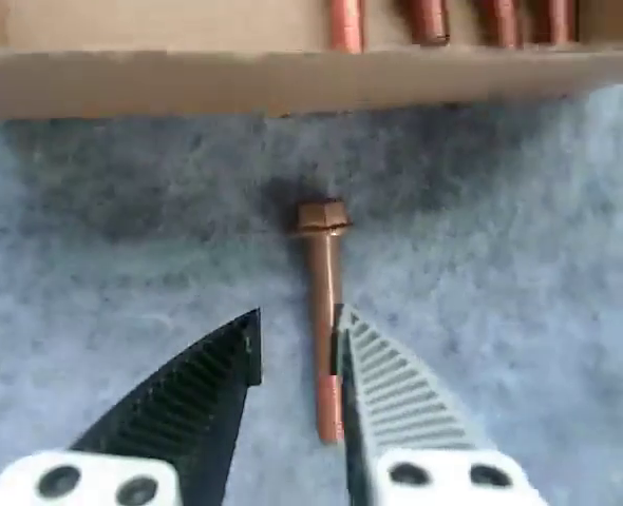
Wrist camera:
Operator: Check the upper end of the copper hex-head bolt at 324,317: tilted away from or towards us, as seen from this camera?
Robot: towards
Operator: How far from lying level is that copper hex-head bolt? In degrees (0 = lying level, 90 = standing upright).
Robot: 3 degrees
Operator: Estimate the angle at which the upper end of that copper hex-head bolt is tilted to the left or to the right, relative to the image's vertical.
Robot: 1 degree left
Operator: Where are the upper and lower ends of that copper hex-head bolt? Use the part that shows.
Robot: 322,201 and 328,443
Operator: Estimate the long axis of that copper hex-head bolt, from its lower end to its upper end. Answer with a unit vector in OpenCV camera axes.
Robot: [-0.03, -0.98, -0.19]
